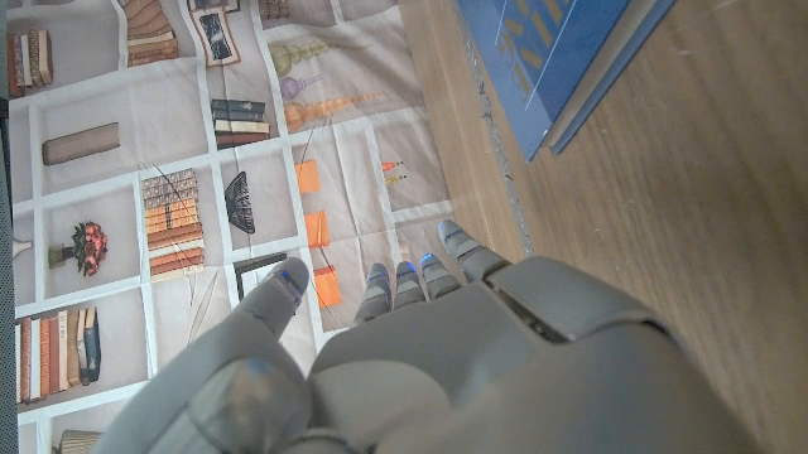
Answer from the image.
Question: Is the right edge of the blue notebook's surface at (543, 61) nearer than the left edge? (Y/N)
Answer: Y

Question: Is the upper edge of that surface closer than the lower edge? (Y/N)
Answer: Y

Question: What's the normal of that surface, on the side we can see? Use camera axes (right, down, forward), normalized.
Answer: [-0.96, 0.27, -0.04]

